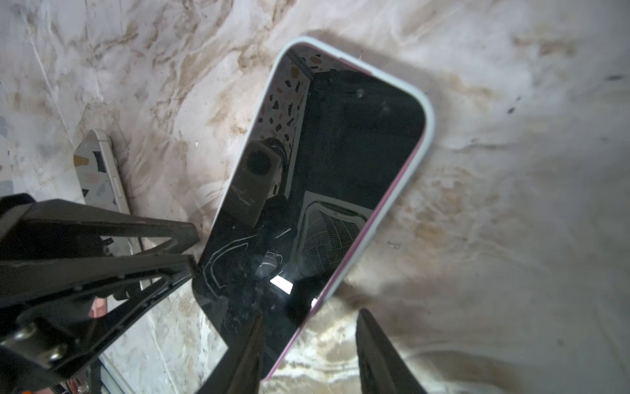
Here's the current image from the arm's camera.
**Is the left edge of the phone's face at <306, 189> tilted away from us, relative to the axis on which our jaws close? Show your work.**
Normal (right, down, forward): x=-0.44, y=0.07, z=-0.89
Line between the fingertips: x=1.00, y=0.00, z=0.03
Result: Yes

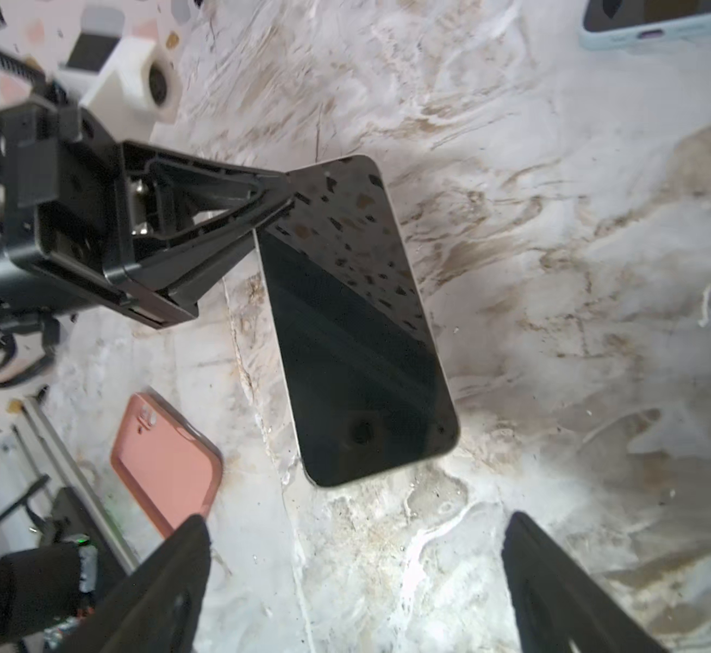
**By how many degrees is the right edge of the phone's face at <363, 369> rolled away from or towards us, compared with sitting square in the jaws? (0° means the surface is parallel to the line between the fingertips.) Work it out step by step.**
Normal (right, down, forward): x=0.02, y=-0.30, z=-0.95
Line between the fingertips: x=1.00, y=0.00, z=0.00
Result: 1 degree away from us

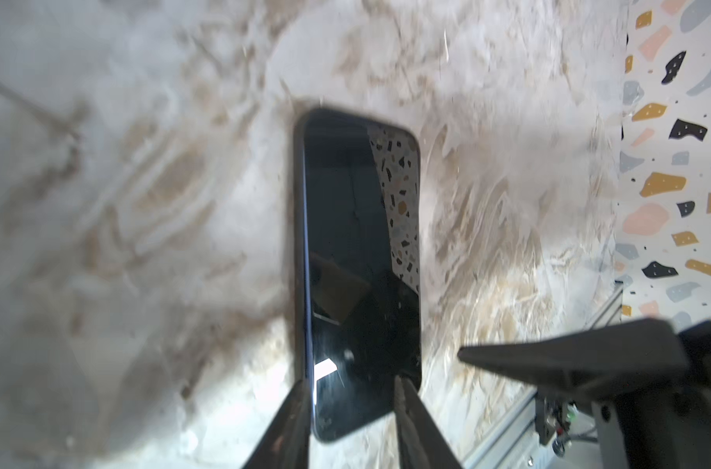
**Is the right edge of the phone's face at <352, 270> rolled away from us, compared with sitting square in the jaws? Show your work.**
Normal (right, down, forward): x=0.56, y=0.03, z=-0.83
Line between the fingertips: x=1.00, y=0.00, z=0.02
Result: Yes

